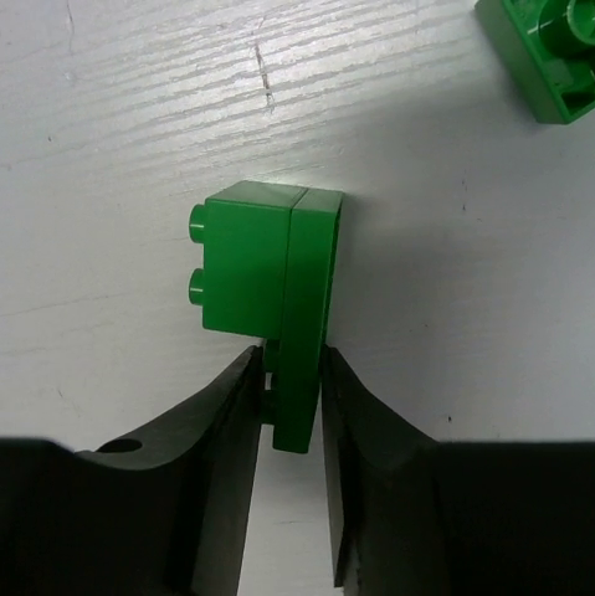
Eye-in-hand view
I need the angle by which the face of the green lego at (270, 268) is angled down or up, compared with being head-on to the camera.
20° down
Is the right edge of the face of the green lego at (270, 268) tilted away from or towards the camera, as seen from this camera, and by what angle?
8° towards the camera
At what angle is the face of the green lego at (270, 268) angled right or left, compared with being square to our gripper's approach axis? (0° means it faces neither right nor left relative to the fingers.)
3° left
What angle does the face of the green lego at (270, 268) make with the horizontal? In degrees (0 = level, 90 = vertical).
4°
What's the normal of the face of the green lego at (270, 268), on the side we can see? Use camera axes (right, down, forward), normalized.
(-0.08, 0.39, -0.92)
